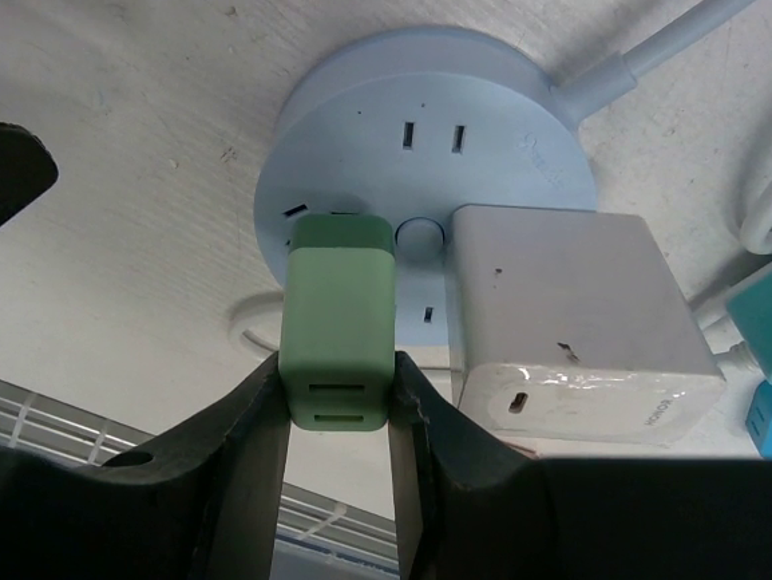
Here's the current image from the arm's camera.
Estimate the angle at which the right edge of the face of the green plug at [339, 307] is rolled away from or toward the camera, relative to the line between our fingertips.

Toward the camera by 2 deg

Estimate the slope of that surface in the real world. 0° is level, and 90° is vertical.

69 deg

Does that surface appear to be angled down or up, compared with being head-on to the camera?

Up

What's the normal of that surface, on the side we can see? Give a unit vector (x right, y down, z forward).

(0.02, -0.41, -0.91)

